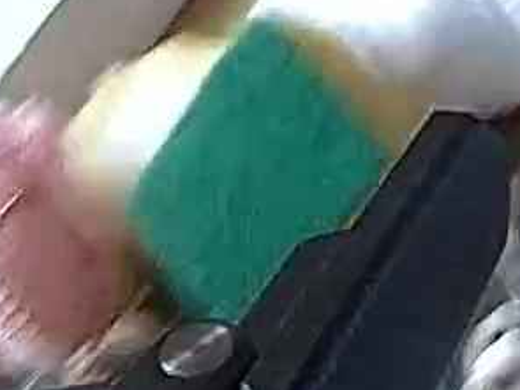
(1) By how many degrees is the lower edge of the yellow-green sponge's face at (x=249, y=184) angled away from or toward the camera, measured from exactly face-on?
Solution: 2° away
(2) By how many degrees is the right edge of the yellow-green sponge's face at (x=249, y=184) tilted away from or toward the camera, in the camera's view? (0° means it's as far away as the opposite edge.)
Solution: 32° toward
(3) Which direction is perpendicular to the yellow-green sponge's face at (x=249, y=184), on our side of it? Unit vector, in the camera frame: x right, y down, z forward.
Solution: [-0.52, 0.05, -0.85]
